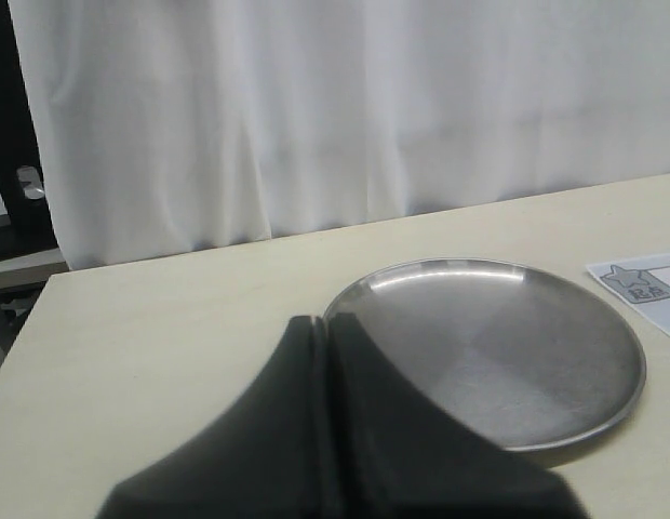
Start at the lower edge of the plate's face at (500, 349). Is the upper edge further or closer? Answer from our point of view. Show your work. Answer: Normal (right, down, forward): (-0.07, -0.88, -0.46)
Result: Further.
